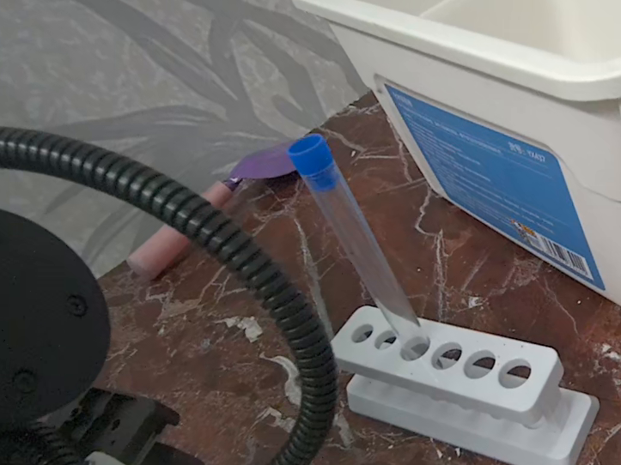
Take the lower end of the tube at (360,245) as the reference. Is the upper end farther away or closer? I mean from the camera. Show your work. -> Ends: upper (301,138); lower (414,342)
Axis, lower to upper (right, down, forward): [-0.44, -0.76, -0.47]
Result: closer
